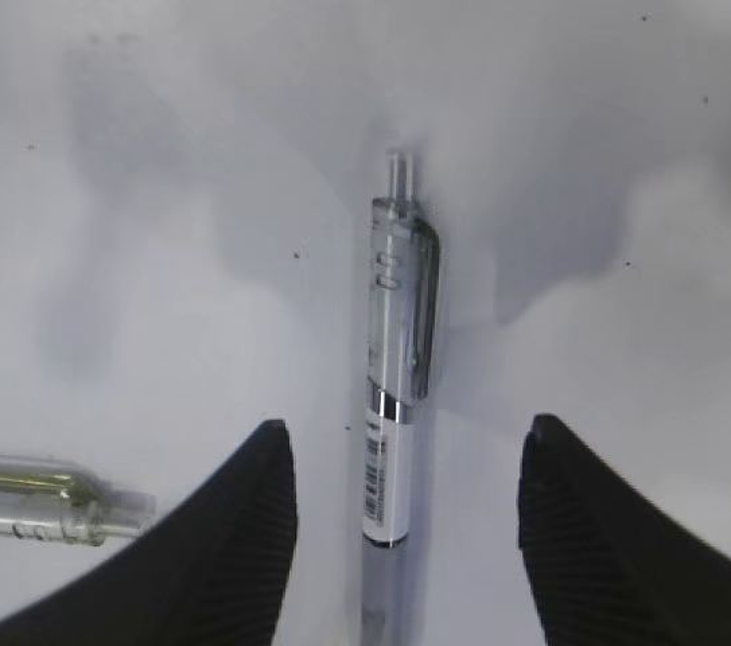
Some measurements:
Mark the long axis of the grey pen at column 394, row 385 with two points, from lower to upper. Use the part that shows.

column 378, row 645 and column 408, row 151

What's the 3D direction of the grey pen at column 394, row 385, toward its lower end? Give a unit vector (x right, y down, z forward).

x=-0.04, y=0.96, z=0.28

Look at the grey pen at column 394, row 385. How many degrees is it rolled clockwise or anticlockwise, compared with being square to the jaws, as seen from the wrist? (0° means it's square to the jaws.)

3° clockwise.

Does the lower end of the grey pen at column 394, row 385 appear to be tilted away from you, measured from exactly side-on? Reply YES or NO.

YES

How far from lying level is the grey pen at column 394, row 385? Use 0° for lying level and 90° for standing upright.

1°.

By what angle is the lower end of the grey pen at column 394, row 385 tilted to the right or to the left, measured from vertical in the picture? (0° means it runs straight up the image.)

3° left.

